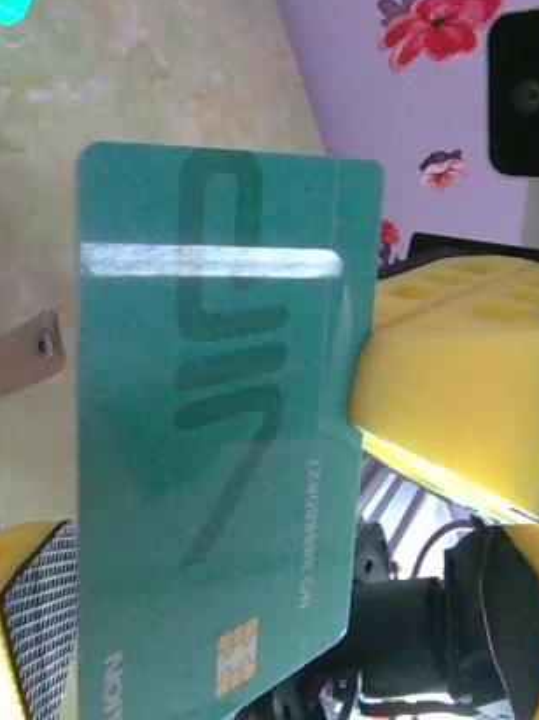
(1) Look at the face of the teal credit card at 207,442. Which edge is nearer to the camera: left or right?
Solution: Left
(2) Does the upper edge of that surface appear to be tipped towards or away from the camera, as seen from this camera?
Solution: Towards
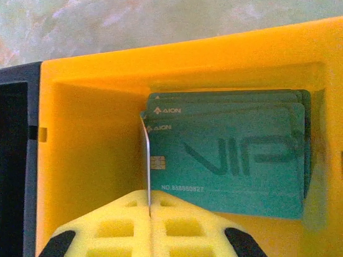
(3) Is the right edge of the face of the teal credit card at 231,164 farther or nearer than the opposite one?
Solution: Nearer
